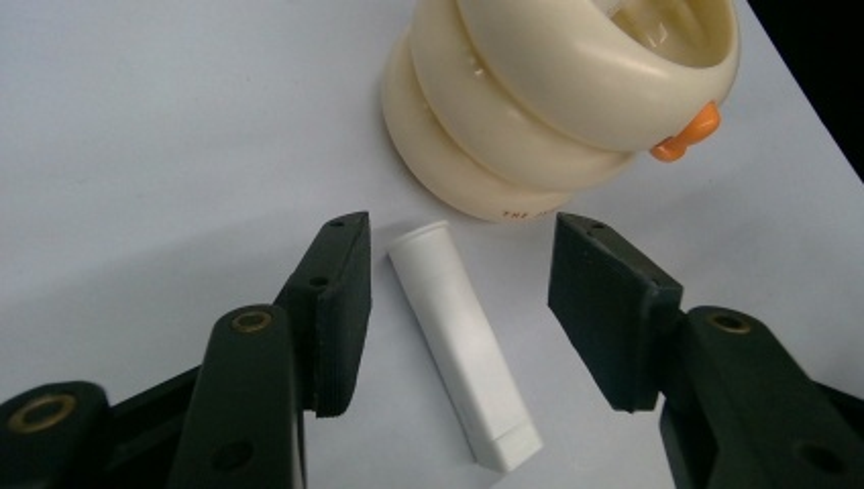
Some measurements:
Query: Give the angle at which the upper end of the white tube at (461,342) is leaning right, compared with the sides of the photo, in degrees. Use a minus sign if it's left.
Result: -23
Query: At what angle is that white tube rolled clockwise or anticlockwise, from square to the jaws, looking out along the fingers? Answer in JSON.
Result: {"direction": "anticlockwise", "degrees": 25}
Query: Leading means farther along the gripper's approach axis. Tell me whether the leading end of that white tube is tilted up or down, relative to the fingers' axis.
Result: Up
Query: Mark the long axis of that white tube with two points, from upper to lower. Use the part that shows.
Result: (413,230) and (515,468)
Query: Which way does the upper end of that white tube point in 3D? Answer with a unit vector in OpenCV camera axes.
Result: [-0.39, -0.92, 0.06]
